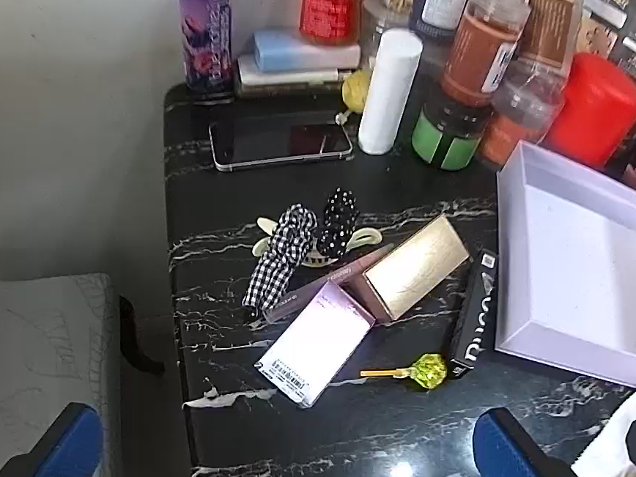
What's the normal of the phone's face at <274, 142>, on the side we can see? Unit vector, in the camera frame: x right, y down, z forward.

x=0.12, y=-0.57, z=-0.81

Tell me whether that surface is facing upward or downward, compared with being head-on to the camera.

up

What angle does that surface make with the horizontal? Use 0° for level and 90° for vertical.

0 deg

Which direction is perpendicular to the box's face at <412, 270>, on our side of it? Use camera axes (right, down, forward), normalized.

x=0.37, y=-0.28, z=-0.89

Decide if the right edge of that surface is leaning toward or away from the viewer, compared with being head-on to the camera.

away

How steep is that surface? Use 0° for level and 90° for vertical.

23 deg

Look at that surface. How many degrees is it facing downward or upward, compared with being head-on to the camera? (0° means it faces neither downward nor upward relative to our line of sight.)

15 deg up

